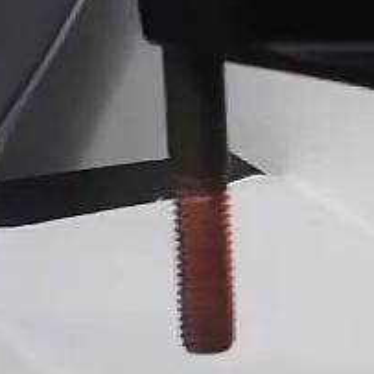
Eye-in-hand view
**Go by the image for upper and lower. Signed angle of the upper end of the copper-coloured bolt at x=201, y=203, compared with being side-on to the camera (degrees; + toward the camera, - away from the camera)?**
5

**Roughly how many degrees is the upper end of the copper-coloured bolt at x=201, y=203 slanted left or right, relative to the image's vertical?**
Left by 3 deg

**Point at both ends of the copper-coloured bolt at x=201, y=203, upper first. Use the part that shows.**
x=193, y=48 and x=209, y=353

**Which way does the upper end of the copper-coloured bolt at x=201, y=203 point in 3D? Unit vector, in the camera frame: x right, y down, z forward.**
x=-0.05, y=-1.00, z=-0.06

